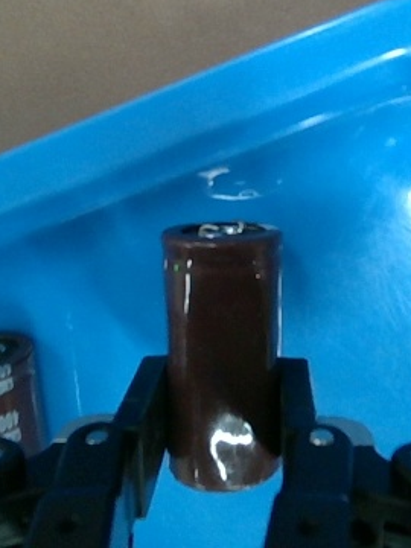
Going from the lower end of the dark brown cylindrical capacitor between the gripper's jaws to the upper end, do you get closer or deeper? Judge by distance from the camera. closer
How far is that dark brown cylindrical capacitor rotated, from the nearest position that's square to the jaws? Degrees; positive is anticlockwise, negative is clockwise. -2
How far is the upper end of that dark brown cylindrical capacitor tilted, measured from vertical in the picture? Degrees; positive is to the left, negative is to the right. -1
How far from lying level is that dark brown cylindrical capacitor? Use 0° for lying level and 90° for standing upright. 7 degrees
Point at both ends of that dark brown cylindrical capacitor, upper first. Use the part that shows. [223, 223] and [219, 490]
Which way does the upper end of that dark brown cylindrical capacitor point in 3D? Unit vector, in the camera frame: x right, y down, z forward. x=0.01, y=-0.98, z=-0.22
